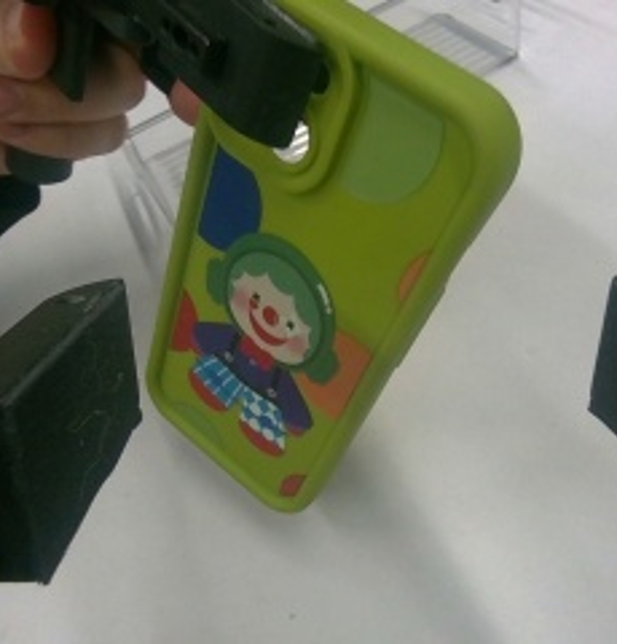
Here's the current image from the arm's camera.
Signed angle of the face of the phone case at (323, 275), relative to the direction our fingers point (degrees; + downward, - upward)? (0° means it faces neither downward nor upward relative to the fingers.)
11

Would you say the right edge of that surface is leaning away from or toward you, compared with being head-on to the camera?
toward

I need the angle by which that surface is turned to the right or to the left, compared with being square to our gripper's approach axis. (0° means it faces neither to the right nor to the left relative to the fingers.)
left by 36°

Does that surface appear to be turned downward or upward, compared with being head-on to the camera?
down

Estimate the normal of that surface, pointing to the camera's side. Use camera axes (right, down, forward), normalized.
(-0.59, 0.39, -0.71)

